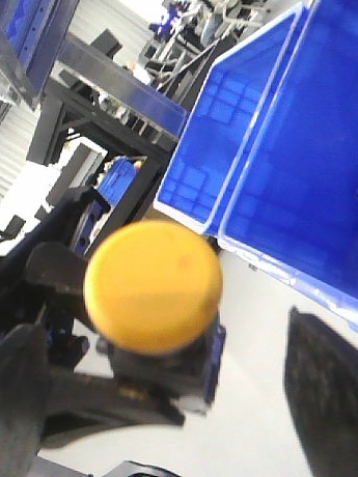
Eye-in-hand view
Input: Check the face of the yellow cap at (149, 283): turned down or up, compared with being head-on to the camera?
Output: up
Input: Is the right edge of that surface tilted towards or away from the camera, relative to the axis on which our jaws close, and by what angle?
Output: towards the camera by 4 deg
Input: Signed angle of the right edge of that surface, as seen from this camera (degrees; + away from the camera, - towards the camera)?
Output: -7
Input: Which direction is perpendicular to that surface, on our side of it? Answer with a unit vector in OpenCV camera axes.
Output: (-0.07, -0.52, -0.85)
